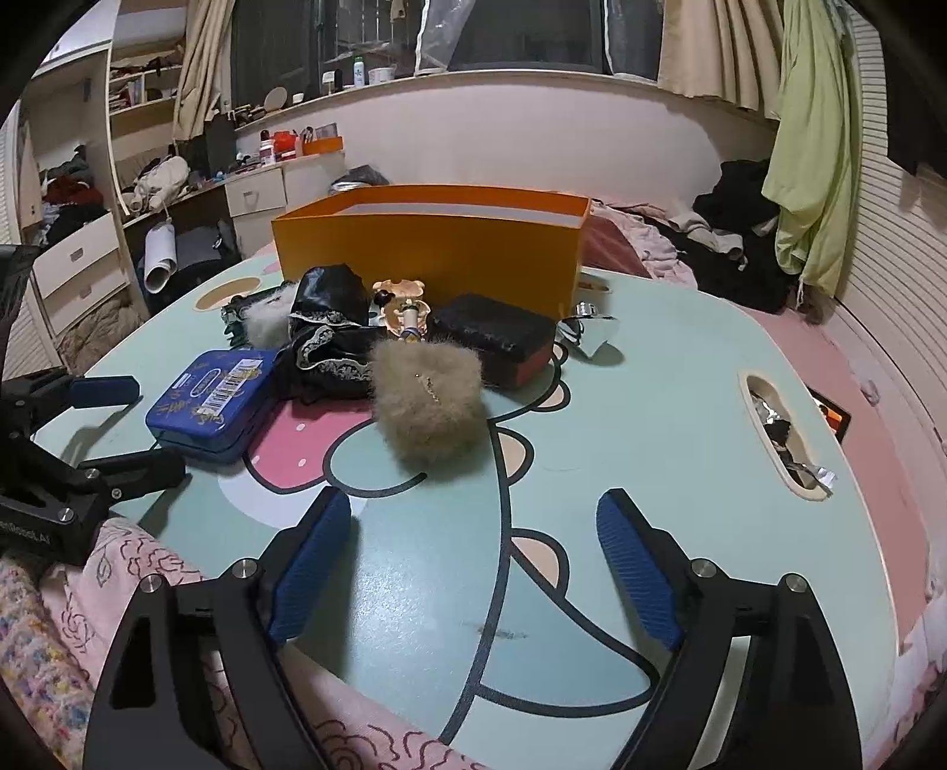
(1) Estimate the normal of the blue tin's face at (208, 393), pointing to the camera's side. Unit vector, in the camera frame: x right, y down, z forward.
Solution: (0.01, -0.77, -0.63)
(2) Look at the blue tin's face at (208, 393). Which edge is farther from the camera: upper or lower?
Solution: upper
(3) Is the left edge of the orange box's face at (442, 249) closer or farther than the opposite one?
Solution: farther
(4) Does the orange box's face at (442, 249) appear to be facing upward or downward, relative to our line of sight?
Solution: down
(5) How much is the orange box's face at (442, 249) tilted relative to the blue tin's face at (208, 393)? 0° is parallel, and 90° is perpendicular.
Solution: 88°
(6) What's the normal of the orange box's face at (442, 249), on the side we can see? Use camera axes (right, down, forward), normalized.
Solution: (-0.35, 0.62, -0.70)
